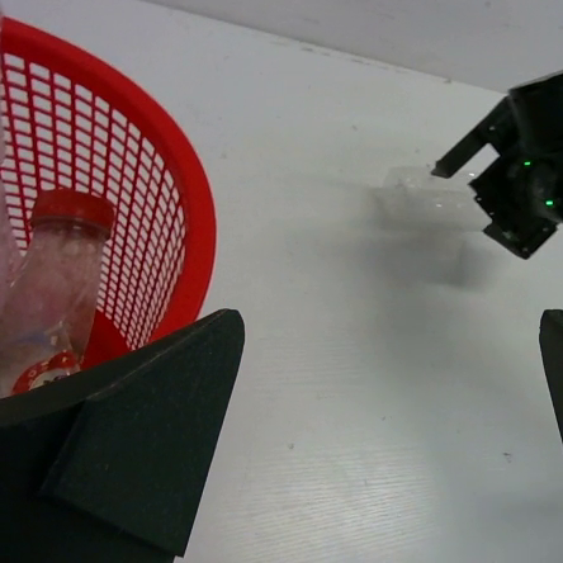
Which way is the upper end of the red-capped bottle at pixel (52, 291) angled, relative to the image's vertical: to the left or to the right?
right

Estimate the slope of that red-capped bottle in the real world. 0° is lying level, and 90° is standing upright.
21°

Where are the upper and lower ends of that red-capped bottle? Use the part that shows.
(80, 192) and (21, 398)

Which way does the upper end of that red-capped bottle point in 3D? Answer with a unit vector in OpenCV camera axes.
[0.16, -0.97, 0.19]

